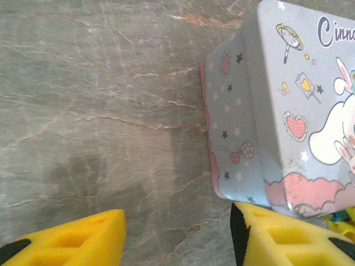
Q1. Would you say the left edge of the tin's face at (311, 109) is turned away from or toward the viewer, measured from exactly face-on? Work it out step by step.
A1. Normal (right, down, forward): [0.39, -0.15, -0.91]
Result: Toward

